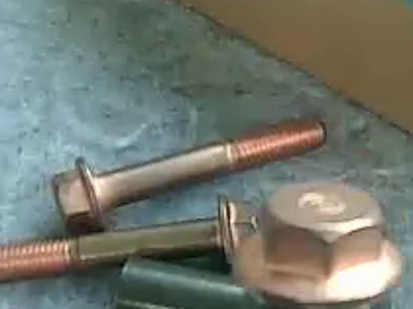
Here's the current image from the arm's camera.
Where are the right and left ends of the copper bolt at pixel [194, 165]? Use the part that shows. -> [324, 128] and [56, 205]
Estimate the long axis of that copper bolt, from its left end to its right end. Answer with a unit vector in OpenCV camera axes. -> x=0.93, y=-0.27, z=0.26
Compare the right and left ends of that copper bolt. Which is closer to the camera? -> Left
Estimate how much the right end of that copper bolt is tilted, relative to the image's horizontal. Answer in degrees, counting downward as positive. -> -16
